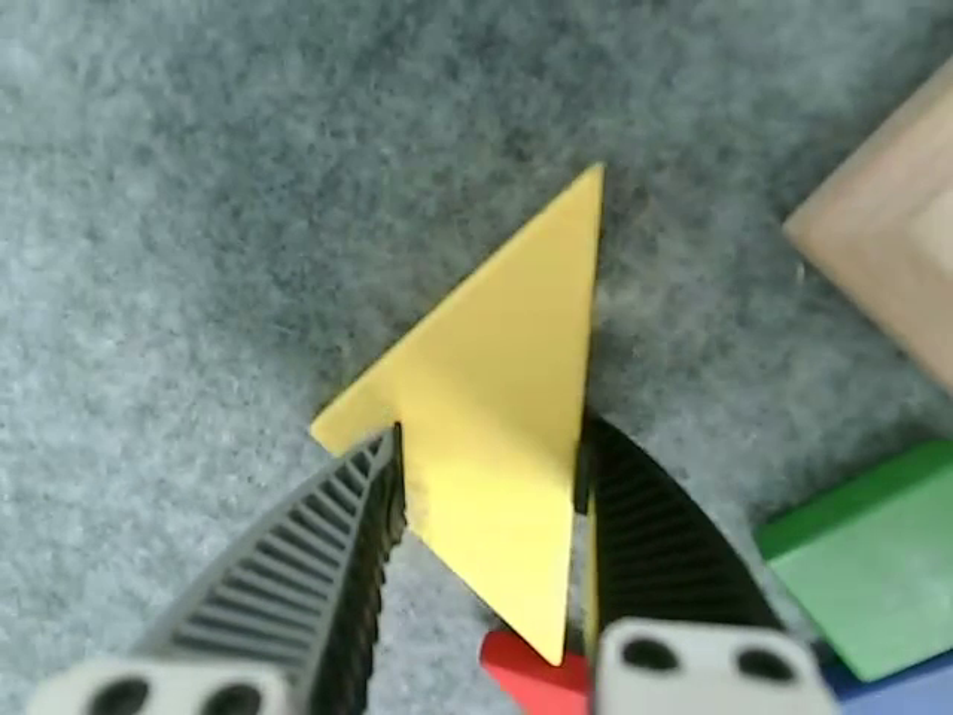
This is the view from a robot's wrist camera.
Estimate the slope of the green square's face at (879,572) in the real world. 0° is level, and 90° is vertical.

3 deg

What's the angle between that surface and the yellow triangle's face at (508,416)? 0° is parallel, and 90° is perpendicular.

2 deg

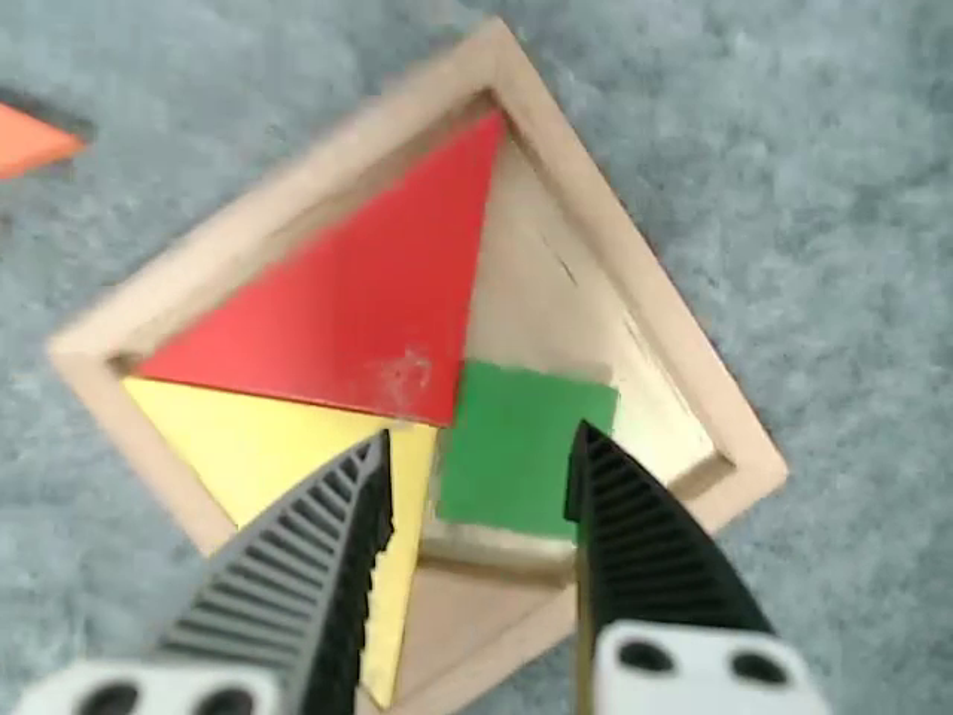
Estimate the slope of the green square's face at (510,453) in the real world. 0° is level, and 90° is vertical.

3 deg

